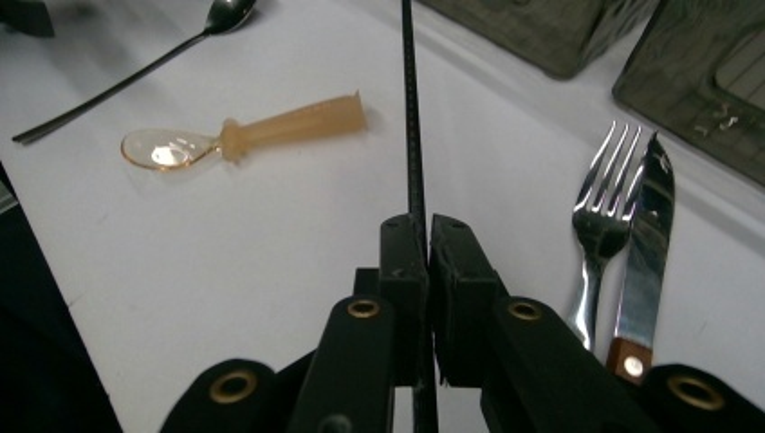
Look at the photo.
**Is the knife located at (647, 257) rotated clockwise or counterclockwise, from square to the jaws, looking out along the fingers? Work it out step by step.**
Ends: upper (664, 134); lower (629, 381)
Axis, lower to upper (right, down, forward): (0.42, -0.80, 0.44)
Fingers: (-0.01, -0.31, 0.95)
Result: Clockwise

